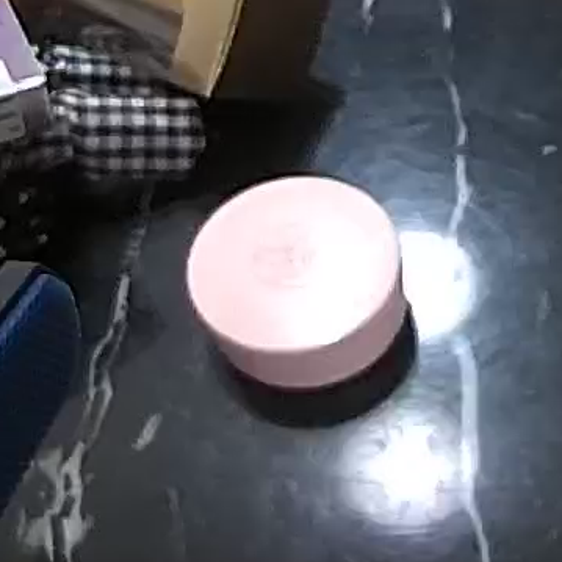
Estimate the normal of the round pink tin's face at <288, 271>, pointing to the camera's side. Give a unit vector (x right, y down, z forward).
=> (-0.21, -0.55, -0.81)
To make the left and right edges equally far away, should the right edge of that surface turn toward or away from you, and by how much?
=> Turn it away from me by 14 degrees
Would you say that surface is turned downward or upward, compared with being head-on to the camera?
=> Up
